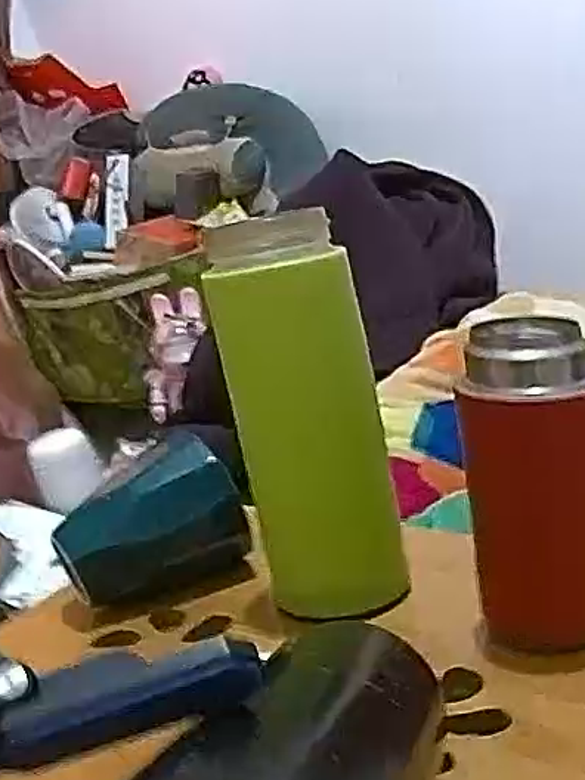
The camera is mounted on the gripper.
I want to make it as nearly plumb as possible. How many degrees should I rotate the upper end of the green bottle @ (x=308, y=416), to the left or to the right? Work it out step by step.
Ends: upper (x=256, y=218); lower (x=353, y=618)
Axis, lower to upper (right, down, forward): x=-0.22, y=-0.95, z=-0.21
Up: x=-0.17, y=-0.95, z=-0.24
Result: turn it right by 3 degrees
